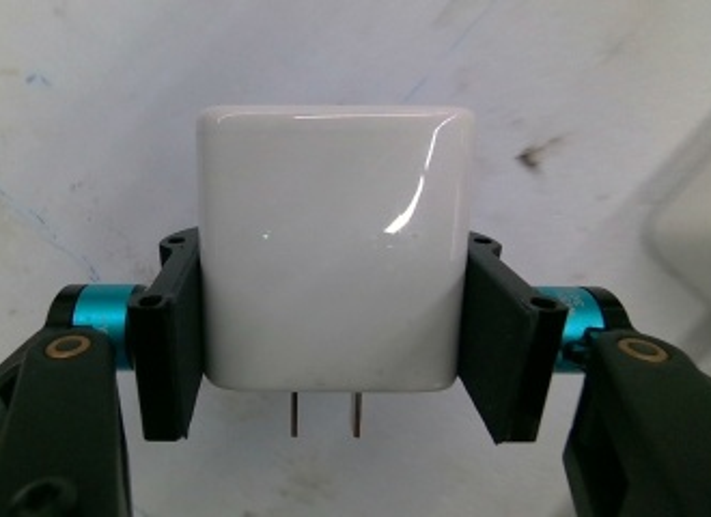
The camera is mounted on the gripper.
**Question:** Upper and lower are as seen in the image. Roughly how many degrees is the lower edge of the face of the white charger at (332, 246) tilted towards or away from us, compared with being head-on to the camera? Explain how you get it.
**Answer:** Normal (right, down, forward): (0.12, 0.14, -0.98)
Result: Away by 7 degrees

